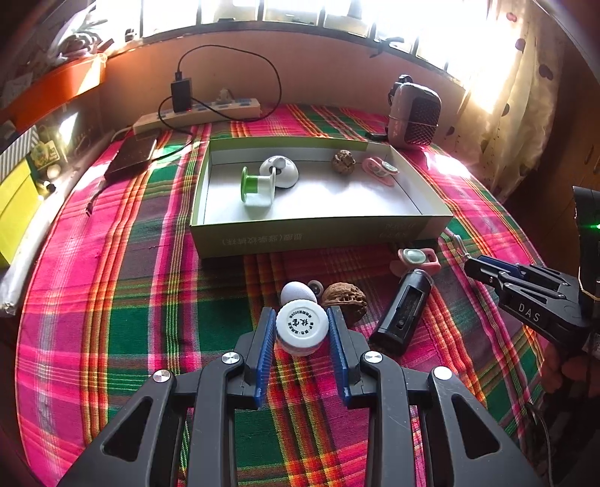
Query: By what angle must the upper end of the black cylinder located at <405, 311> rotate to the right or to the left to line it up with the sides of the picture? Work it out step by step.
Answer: Ends: upper <422, 270>; lower <385, 350>
Result: turn it to the left by 24 degrees
